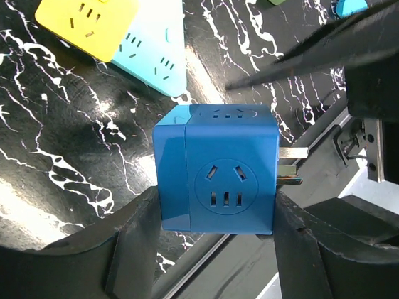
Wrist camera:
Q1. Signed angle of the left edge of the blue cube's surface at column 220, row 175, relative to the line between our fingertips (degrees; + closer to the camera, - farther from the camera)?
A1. -3

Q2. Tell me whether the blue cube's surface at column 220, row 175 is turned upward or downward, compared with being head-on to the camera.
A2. Down.

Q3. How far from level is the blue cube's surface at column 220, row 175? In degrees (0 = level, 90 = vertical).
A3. 36 degrees.

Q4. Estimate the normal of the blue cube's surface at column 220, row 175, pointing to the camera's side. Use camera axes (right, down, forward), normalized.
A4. [-0.13, 0.28, -0.95]

